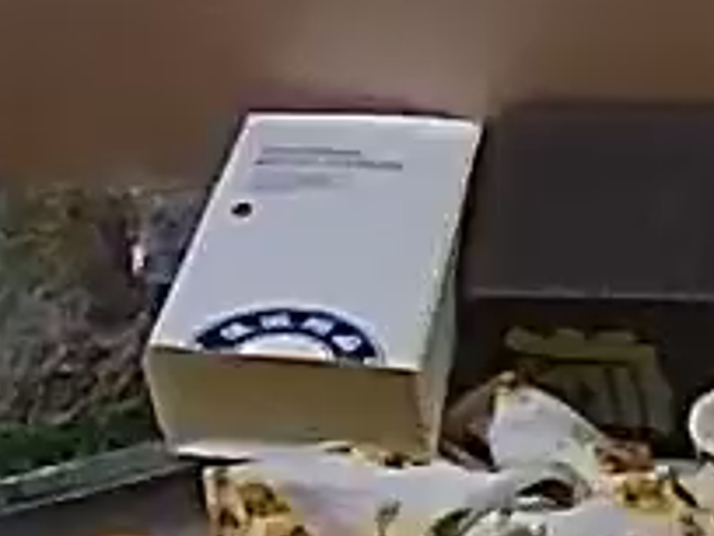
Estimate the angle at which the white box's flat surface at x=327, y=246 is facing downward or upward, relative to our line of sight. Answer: Up by 60°.
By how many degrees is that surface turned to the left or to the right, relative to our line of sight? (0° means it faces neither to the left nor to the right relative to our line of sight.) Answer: Left by 1°.
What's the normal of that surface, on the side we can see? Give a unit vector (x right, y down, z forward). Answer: x=0.00, y=-0.86, z=-0.51
